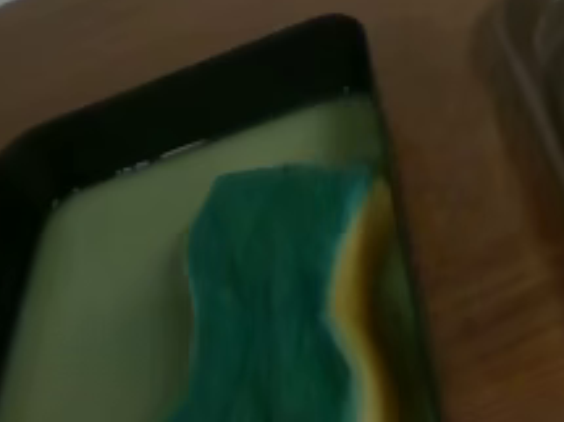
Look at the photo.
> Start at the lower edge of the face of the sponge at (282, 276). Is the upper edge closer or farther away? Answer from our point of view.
Farther away.
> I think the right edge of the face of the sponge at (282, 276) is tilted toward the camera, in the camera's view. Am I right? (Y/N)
Y
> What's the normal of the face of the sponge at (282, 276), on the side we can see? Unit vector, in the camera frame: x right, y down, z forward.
[-0.36, -0.63, -0.69]
